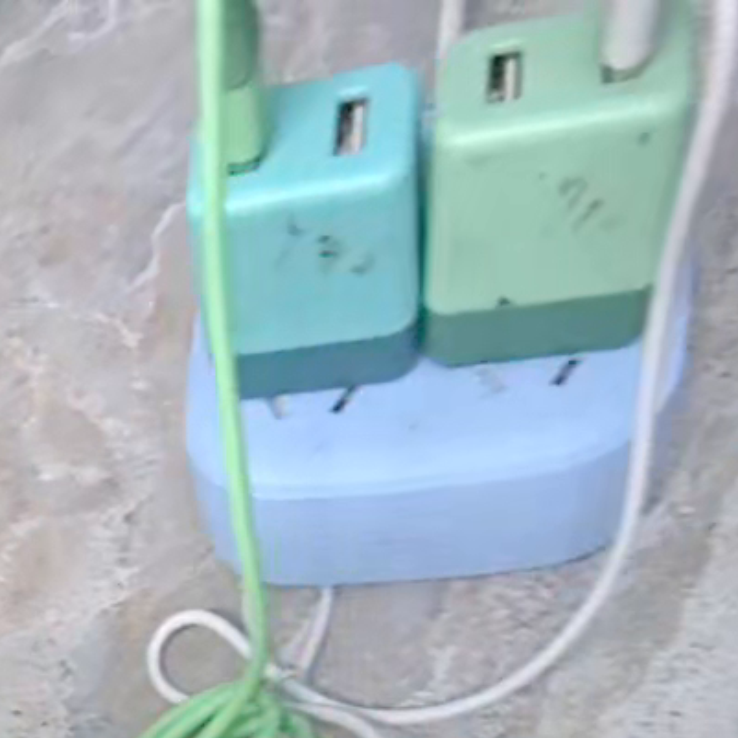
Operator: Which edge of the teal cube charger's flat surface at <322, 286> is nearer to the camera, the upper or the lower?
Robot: upper
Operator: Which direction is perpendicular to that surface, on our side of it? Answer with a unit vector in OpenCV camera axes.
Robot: x=-0.01, y=0.69, z=-0.72
